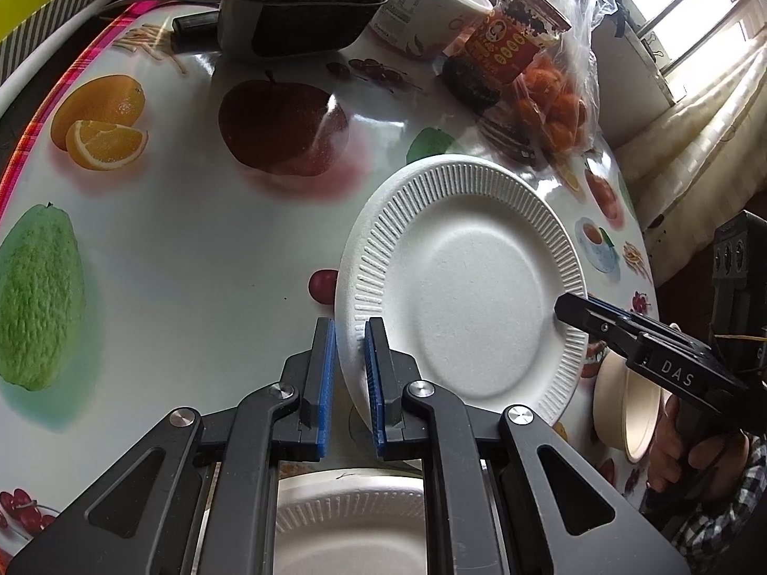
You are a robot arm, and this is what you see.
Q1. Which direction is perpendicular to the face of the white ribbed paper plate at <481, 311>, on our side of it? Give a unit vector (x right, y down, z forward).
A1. x=0.38, y=-0.15, z=-0.91

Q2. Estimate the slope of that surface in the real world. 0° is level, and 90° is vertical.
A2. 8°.

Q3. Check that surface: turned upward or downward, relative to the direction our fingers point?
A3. Up.

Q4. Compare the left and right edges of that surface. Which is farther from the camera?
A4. Right.

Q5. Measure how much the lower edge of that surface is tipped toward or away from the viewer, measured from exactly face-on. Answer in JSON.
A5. {"direction": "toward", "degrees": 7}

